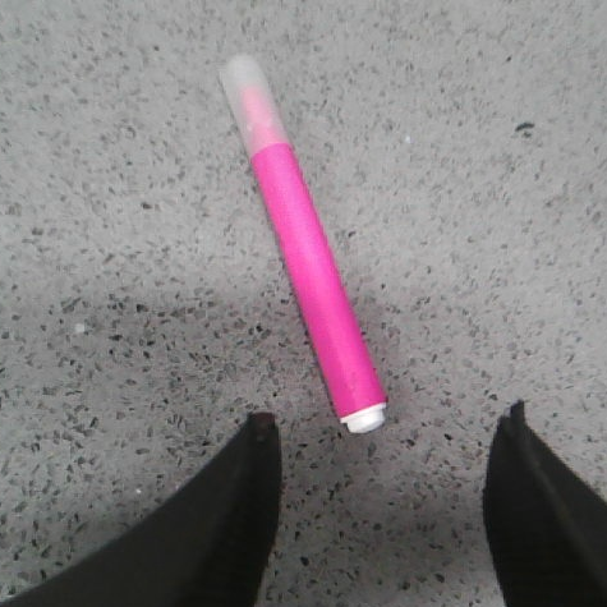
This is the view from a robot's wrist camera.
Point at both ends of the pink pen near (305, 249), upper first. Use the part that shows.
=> (233, 57) and (371, 430)
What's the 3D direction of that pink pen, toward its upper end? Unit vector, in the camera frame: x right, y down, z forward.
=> x=-0.33, y=-0.92, z=0.22
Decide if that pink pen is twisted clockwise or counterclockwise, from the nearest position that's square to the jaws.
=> counterclockwise
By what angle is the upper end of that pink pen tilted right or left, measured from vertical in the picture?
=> left by 20 degrees
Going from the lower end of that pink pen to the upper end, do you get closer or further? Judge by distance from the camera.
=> further
